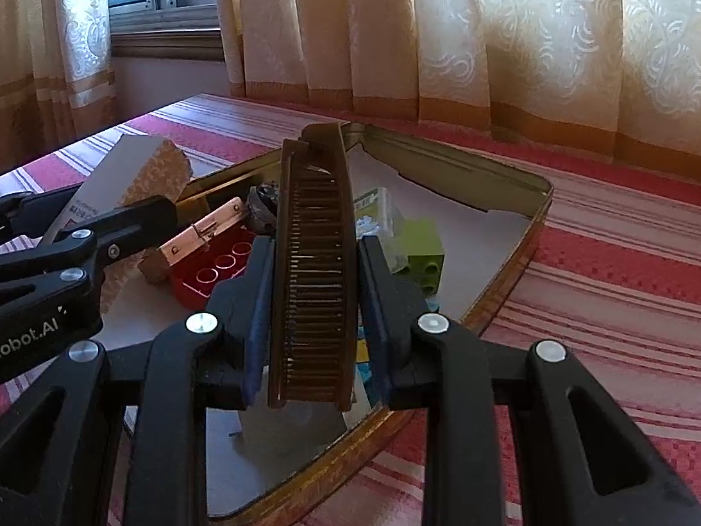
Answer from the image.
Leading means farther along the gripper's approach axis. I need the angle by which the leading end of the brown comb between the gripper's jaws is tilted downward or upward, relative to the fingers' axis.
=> 37° upward
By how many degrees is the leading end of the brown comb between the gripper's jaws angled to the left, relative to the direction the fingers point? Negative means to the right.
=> 0
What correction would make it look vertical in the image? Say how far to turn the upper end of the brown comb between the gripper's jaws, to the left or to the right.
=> 0°
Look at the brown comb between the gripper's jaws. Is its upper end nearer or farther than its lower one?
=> farther
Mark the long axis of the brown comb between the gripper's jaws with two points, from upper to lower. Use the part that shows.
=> (313, 123) and (313, 409)
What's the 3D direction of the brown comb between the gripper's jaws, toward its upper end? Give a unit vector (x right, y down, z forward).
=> x=-0.05, y=-0.93, z=0.36
